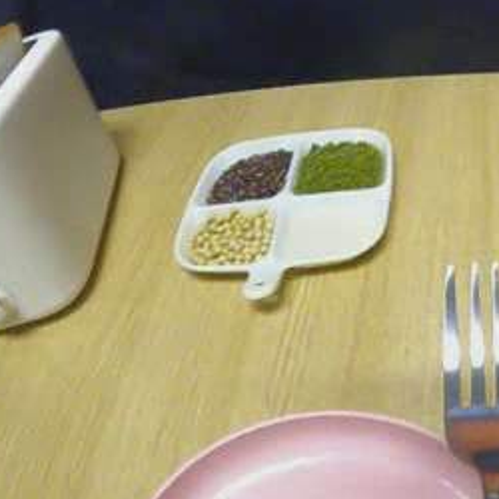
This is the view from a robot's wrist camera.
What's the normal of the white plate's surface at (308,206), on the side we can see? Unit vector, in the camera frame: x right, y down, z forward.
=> [-0.30, -0.68, -0.67]
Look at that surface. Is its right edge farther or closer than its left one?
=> closer
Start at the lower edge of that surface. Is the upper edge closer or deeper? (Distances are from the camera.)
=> deeper
